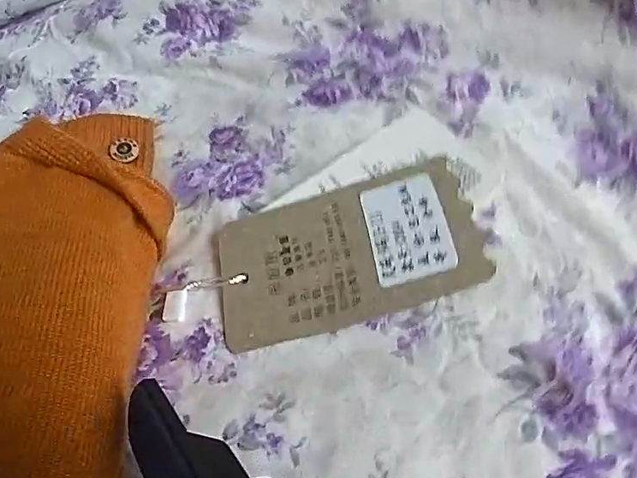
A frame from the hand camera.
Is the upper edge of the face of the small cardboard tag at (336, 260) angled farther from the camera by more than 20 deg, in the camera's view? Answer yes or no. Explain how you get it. Normal (right, down, forward): x=-0.23, y=-0.60, z=-0.77
Result: Yes.
